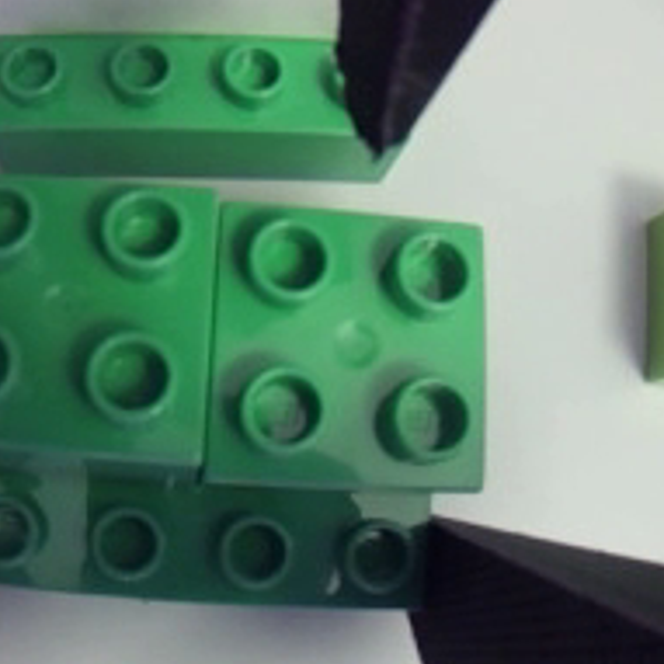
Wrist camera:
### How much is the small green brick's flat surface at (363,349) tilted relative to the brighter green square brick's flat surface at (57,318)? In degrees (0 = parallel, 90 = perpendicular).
4 degrees.

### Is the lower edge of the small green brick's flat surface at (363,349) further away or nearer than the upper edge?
Nearer.

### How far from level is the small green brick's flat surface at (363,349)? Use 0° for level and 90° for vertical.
3 degrees.

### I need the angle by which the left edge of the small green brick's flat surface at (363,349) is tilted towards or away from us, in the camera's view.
Towards us by 12 degrees.

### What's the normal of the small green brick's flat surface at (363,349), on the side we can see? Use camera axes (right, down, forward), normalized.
(0.16, -0.23, -0.96)

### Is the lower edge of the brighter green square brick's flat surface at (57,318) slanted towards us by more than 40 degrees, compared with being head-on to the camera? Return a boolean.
False

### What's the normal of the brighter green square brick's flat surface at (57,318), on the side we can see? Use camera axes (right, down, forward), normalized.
(0.12, -0.28, -0.95)

